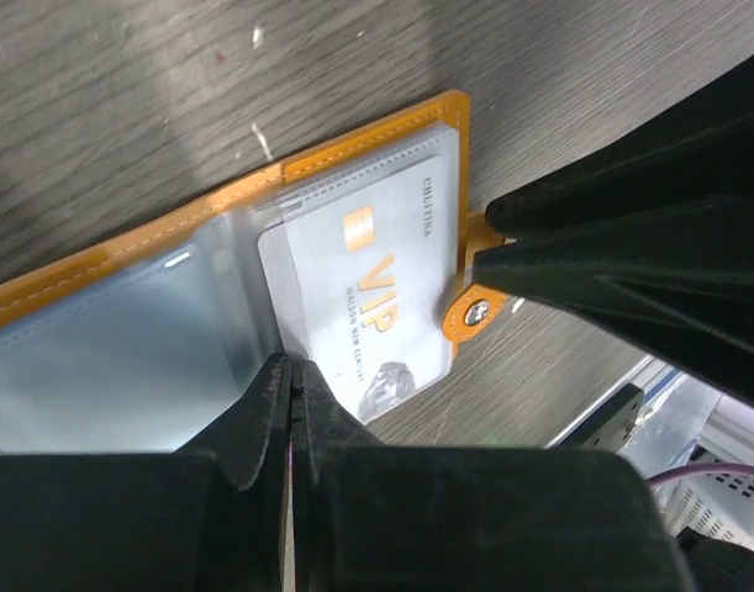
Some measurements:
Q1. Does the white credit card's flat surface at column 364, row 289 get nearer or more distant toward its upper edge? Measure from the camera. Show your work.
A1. Normal (right, down, forward): (0.56, 0.48, -0.68)
Result: nearer

